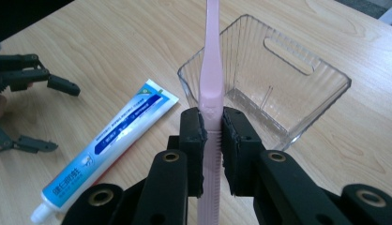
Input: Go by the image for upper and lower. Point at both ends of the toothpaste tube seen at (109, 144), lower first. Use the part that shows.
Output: (34, 223) and (165, 86)
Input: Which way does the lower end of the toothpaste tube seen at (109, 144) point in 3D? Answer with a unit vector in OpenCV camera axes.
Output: [-0.57, 0.71, -0.42]
